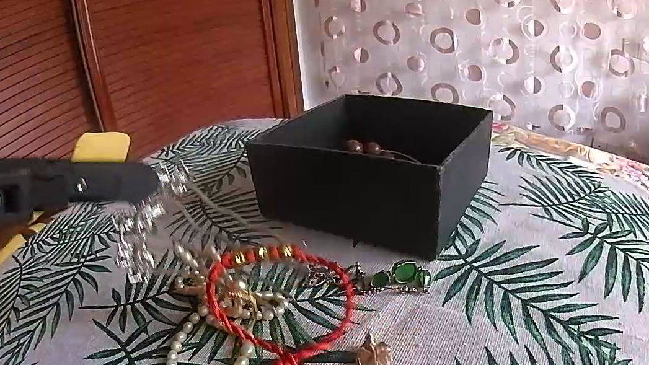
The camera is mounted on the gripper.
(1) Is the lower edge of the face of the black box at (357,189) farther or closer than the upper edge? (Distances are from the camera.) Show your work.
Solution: Normal (right, down, forward): (-0.54, 0.42, -0.73)
Result: farther
